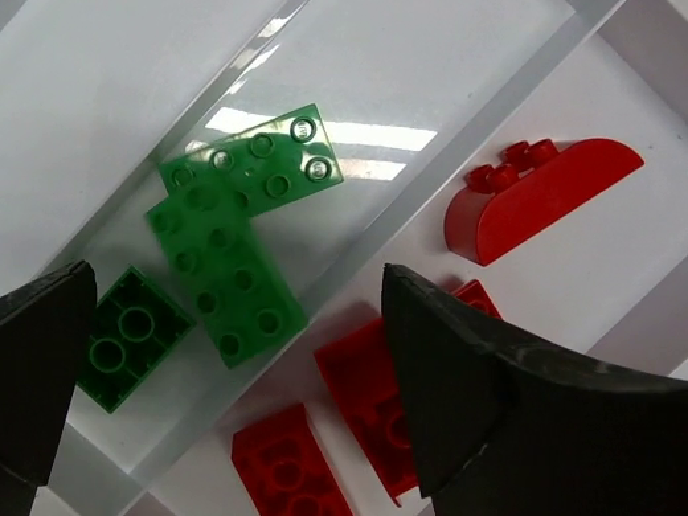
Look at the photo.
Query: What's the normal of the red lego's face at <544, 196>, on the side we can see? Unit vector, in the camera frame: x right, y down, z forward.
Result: (0.15, 0.18, -0.97)
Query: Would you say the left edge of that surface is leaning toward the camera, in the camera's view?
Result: Yes.
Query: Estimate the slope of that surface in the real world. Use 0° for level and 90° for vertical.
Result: 0 degrees.
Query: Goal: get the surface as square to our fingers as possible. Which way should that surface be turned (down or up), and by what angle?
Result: Turn it 45 degrees down.
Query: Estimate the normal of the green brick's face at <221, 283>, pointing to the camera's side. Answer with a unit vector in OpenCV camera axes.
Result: (0.12, 0.12, -0.98)
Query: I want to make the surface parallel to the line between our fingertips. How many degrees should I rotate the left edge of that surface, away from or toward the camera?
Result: Turn it 2 degrees toward the camera.
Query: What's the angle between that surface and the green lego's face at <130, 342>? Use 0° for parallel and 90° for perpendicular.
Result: 5 degrees.
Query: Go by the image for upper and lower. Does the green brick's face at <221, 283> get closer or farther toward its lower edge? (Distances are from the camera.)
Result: Farther.
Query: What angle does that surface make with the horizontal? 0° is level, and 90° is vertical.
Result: 4 degrees.
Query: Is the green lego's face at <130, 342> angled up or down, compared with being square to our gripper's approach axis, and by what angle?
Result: 45 degrees up.
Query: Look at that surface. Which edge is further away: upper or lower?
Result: Lower.
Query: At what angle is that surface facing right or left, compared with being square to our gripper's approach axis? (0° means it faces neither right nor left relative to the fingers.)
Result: 2 degrees right.
